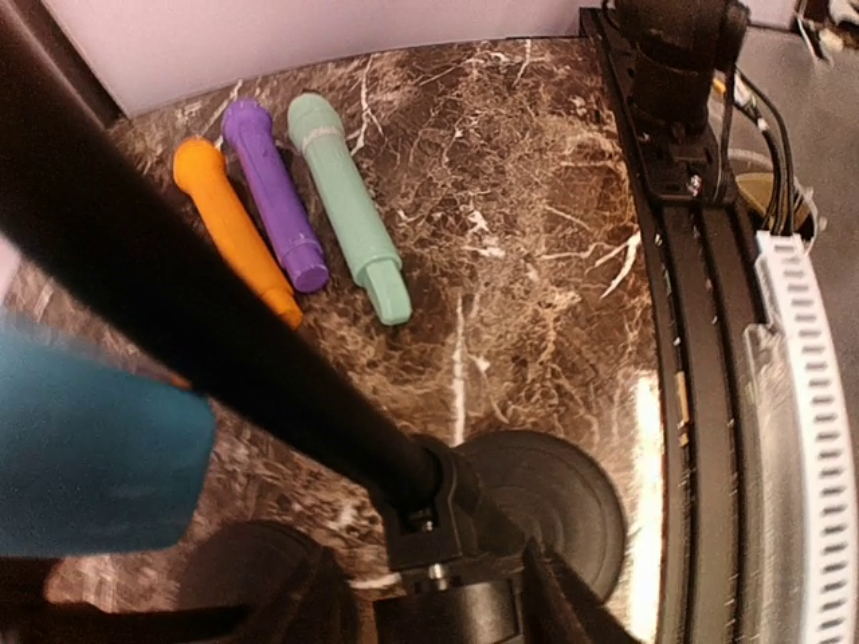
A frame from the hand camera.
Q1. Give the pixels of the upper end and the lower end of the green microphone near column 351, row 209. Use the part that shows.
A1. column 303, row 94 and column 400, row 324

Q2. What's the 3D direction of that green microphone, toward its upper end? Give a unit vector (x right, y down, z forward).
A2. (-0.38, -0.82, 0.43)

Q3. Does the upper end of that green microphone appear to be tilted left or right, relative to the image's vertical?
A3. Left

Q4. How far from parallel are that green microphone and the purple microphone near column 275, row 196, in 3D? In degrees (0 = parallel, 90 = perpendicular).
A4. 5°

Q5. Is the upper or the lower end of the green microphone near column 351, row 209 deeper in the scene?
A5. Upper

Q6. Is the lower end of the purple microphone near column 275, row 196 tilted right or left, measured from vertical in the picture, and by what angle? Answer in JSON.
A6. {"direction": "right", "degrees": 22}

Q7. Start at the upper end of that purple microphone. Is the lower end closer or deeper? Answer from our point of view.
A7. Closer

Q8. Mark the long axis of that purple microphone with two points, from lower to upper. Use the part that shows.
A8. column 315, row 291 and column 237, row 100

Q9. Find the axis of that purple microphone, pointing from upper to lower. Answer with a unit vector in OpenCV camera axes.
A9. (0.46, 0.78, -0.43)

